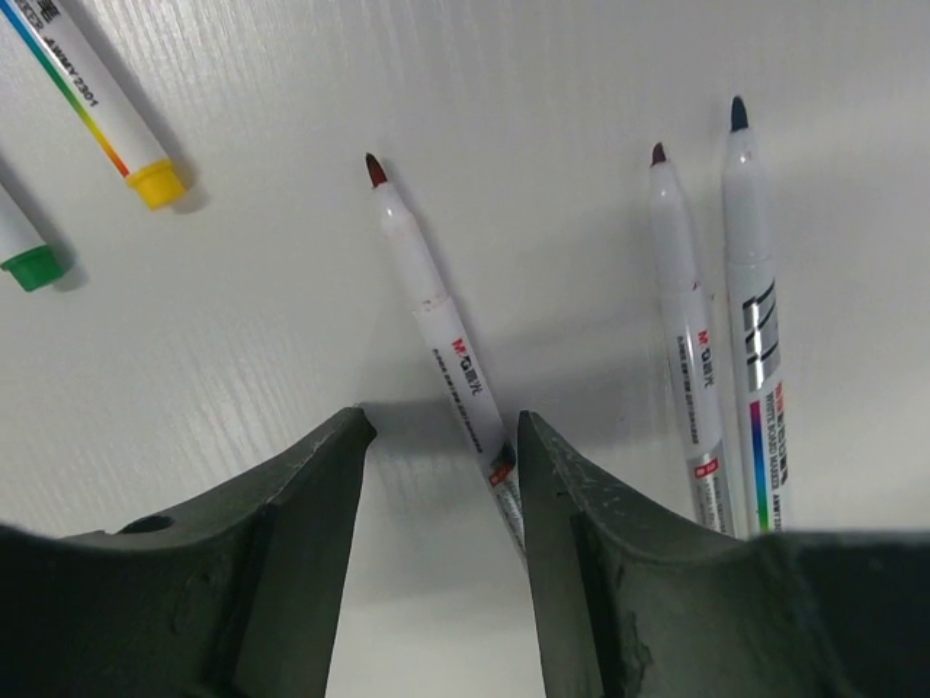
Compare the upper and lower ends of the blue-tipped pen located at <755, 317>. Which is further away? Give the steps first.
Ends: lower <771, 535>; upper <736, 96>
Axis, upper to lower (right, down, forward): (0.23, 0.93, 0.30)
Result: lower

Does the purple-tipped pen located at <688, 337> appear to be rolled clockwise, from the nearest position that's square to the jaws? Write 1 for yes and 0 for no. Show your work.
Ends: upper <660, 142>; lower <714, 534>
Axis, lower to upper (right, down, forward): (-0.25, -0.92, -0.30)
Fingers: (0.01, -0.76, 0.65)
Result: 0

